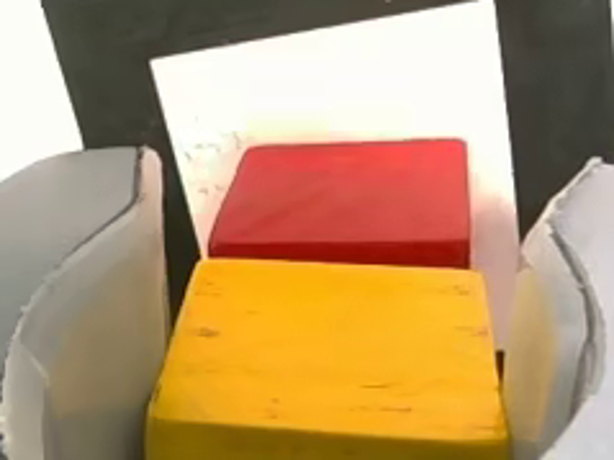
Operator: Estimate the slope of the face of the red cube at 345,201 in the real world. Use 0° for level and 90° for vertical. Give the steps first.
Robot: Normal (right, down, forward): x=-0.07, y=-0.87, z=-0.49
Up: x=-0.13, y=0.45, z=-0.88
Result: 87 degrees.
